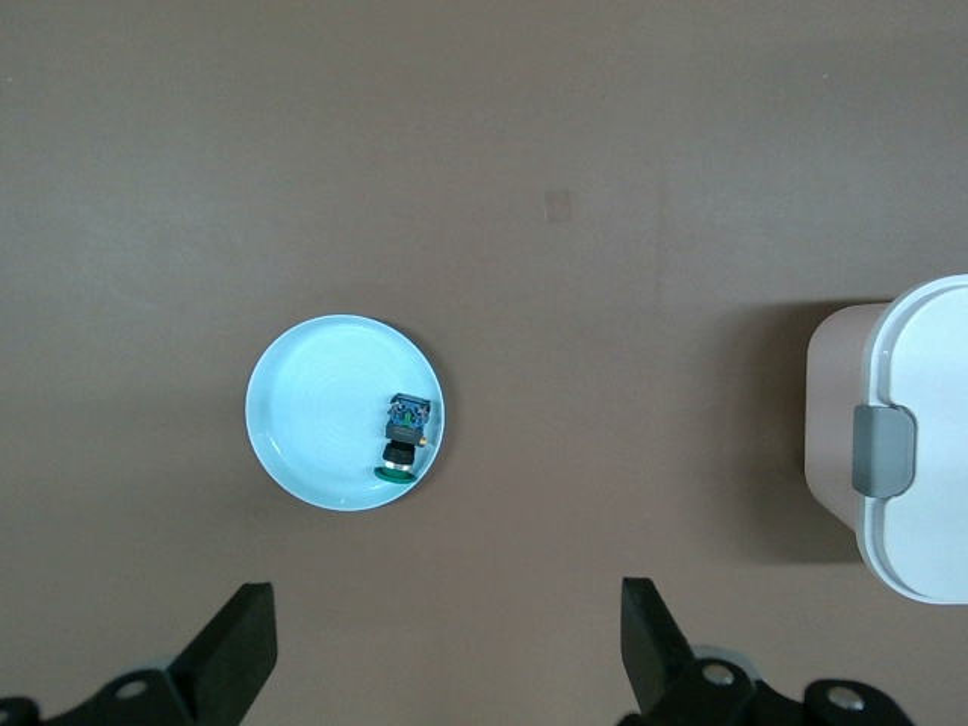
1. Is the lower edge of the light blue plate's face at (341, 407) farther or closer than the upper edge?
farther
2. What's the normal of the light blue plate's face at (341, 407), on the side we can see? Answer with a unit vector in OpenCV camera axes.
(-0.02, 0.11, -0.99)
